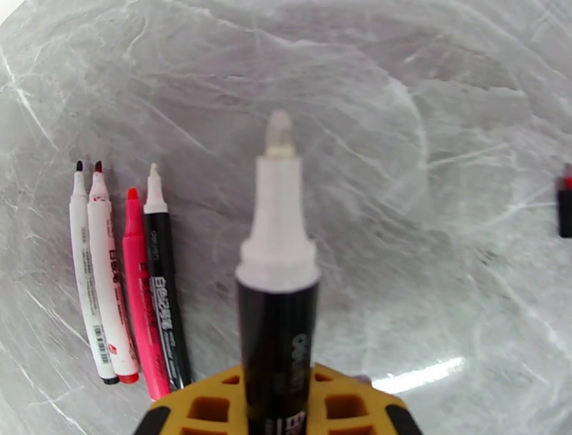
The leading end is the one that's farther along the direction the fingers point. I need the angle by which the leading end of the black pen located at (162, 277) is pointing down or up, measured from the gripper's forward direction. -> Up by 59 degrees
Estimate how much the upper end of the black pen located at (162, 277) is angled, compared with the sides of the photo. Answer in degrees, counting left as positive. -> 7
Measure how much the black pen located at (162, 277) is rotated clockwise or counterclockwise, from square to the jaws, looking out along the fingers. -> Counterclockwise by 8 degrees
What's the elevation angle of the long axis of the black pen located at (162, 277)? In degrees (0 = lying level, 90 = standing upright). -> 2 degrees
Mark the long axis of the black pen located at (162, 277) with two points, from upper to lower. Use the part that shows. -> (154, 163) and (183, 389)
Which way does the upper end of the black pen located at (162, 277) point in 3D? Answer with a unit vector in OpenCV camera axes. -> [-0.11, -0.99, 0.08]
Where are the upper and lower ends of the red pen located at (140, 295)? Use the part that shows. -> (131, 188) and (161, 399)
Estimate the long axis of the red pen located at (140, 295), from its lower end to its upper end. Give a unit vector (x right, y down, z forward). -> [-0.10, -0.99, 0.08]
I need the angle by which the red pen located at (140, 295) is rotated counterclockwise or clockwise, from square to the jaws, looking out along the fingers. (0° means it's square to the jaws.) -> Counterclockwise by 7 degrees
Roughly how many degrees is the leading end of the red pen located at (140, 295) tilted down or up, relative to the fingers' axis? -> Up by 59 degrees
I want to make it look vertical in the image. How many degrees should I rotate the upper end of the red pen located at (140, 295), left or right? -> Turn it right by 8 degrees
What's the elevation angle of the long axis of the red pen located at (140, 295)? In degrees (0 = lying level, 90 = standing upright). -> 2 degrees
